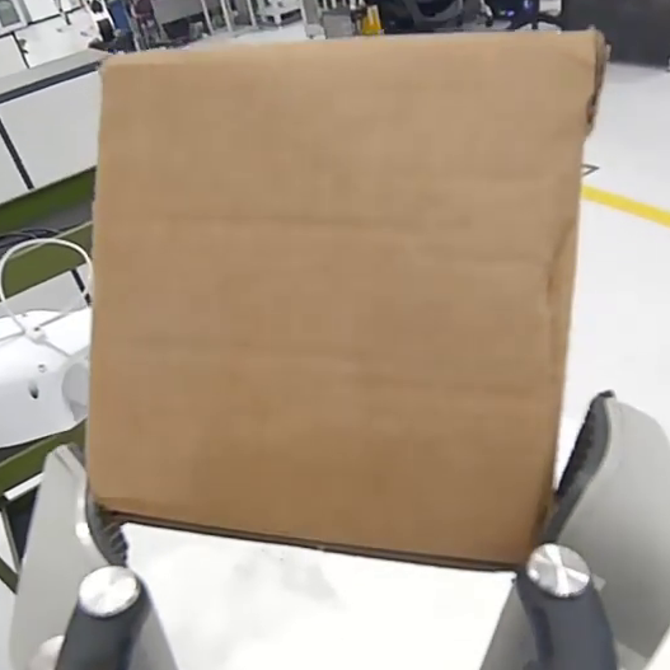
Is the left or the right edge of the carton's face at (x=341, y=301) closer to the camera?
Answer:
right
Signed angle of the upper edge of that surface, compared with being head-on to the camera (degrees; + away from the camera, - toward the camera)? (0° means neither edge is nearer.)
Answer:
7
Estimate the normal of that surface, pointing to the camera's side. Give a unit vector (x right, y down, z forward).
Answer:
[-0.19, -0.07, -0.98]
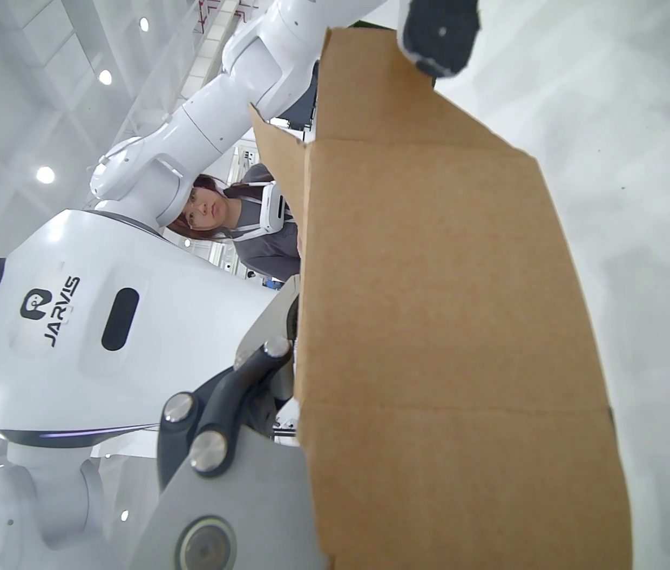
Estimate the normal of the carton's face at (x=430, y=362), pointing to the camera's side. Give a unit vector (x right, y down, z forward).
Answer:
[0.03, -0.36, -0.93]
